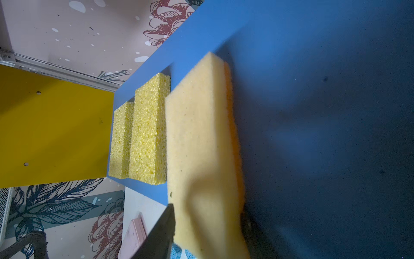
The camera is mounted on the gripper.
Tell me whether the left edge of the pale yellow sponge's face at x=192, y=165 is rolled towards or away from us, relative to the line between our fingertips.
Away from us
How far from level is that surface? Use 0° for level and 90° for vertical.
5 degrees
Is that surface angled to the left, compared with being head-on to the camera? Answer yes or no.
Yes
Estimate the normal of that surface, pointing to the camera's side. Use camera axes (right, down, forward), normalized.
x=-0.74, y=-0.10, z=-0.66
